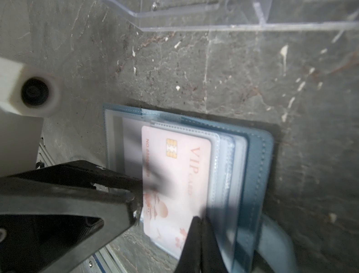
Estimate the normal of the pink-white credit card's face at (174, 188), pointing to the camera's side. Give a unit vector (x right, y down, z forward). [-0.62, 0.14, -0.77]
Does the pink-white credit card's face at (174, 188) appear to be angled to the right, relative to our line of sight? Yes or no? No
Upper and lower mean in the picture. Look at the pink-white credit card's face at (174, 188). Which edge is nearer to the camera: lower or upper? Upper
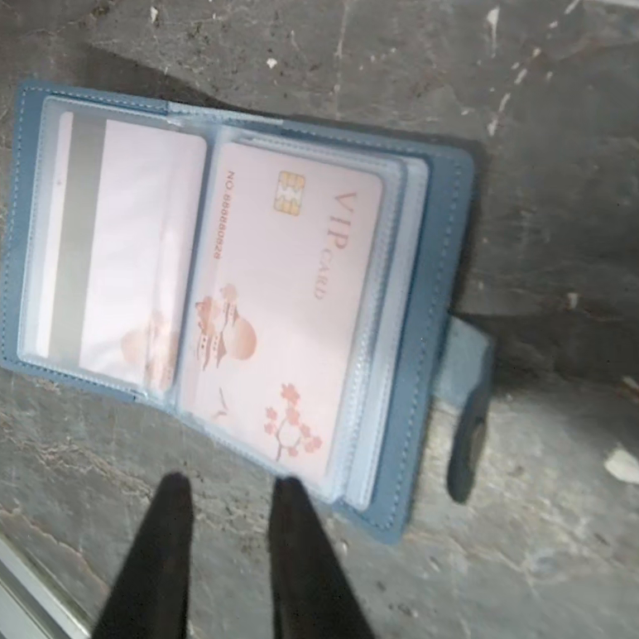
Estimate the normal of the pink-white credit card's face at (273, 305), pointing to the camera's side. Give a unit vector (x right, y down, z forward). [-0.41, 0.19, -0.89]
